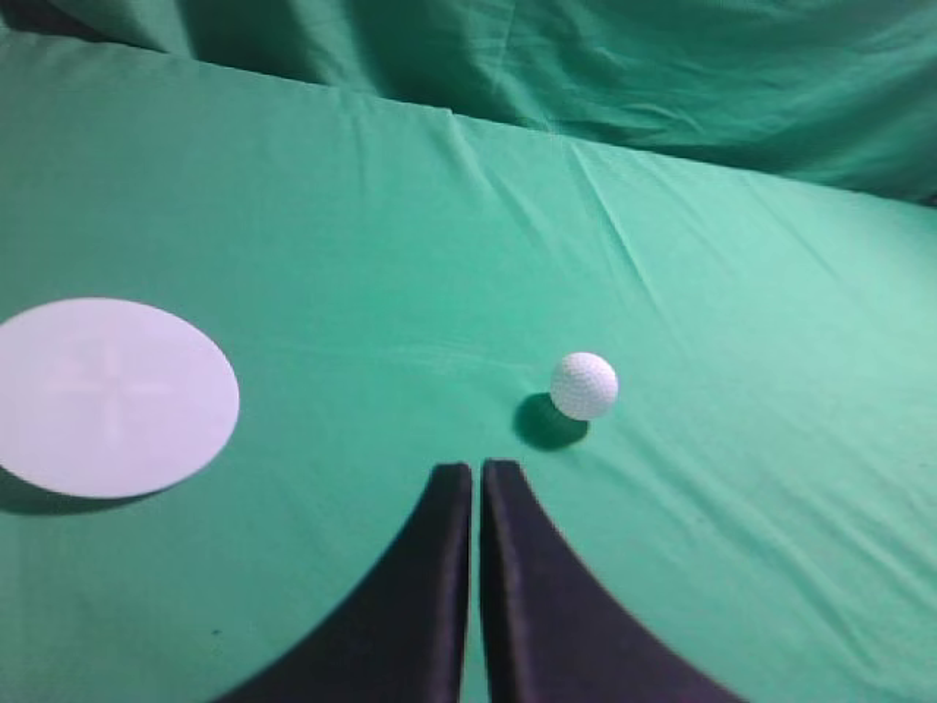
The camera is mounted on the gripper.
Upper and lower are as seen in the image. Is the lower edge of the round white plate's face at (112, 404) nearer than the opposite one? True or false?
true
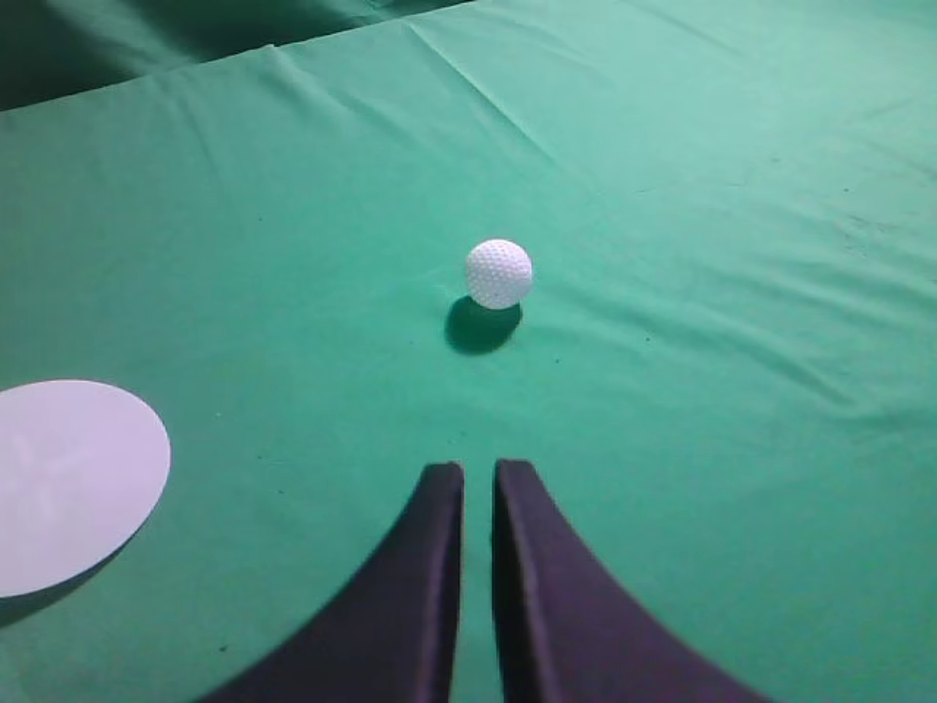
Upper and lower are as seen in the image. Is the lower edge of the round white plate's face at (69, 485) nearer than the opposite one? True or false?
true
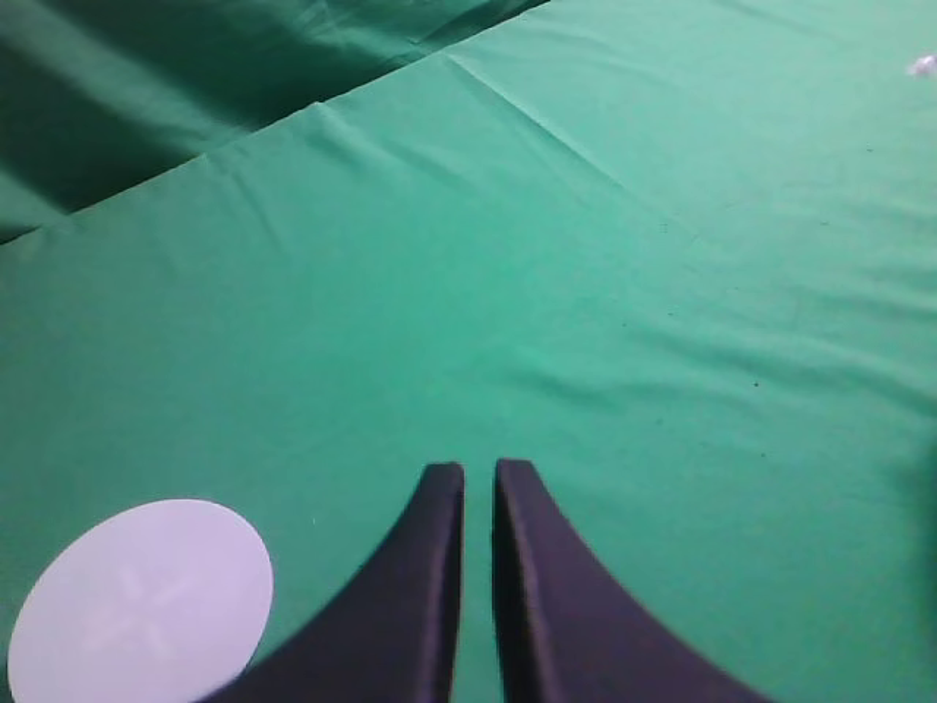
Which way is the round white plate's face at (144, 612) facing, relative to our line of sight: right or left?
left
